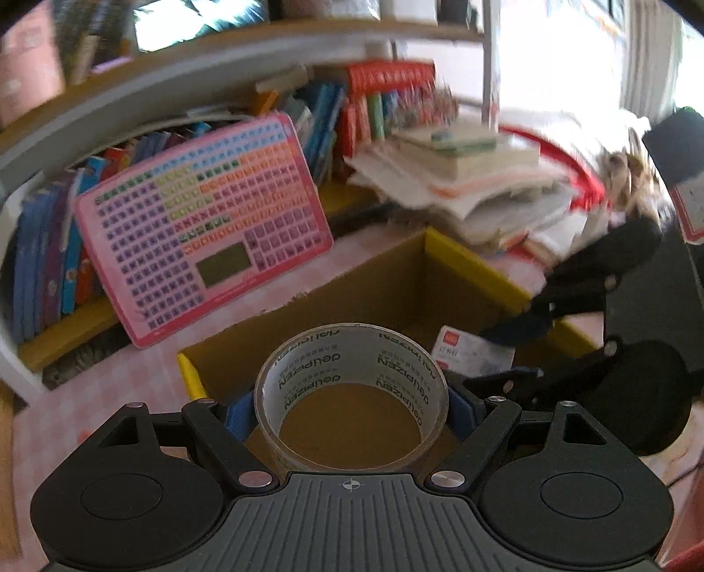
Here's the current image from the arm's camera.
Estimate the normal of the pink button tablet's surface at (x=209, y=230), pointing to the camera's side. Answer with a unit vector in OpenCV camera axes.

[0.51, 0.15, -0.85]

